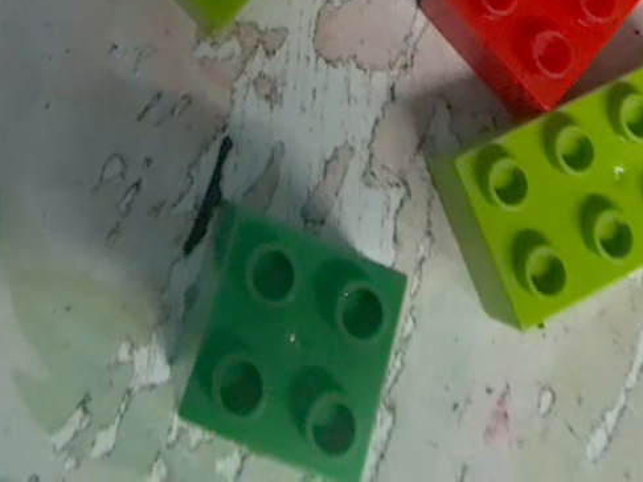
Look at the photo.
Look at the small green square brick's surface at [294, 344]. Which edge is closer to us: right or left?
Left

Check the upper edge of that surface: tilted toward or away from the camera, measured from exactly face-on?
Toward

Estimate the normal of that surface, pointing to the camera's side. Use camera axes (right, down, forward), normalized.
[0.17, 0.07, -0.98]

